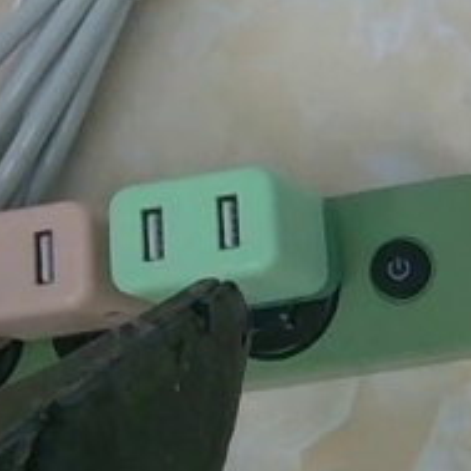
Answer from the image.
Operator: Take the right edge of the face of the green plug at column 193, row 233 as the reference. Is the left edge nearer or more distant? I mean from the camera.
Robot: more distant
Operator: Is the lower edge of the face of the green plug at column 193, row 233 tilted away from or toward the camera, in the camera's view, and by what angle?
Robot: toward the camera by 10 deg
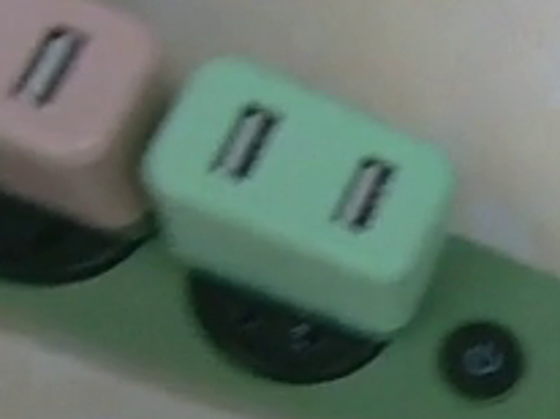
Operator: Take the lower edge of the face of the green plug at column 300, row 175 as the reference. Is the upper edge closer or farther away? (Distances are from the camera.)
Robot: farther away
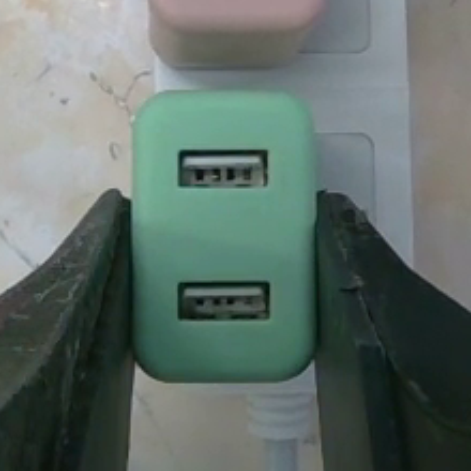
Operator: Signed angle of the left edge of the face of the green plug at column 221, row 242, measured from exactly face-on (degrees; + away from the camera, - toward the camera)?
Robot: 0
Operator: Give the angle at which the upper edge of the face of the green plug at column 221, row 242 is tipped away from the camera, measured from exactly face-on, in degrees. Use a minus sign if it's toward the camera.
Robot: -8
